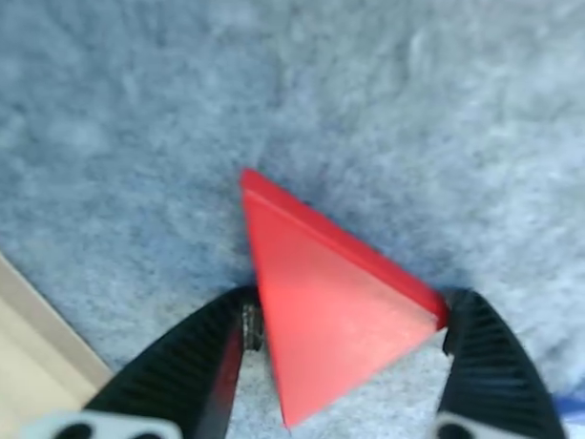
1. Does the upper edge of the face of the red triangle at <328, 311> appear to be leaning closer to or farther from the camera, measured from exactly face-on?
Closer
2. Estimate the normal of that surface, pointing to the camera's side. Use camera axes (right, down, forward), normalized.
x=-0.02, y=0.59, z=-0.80
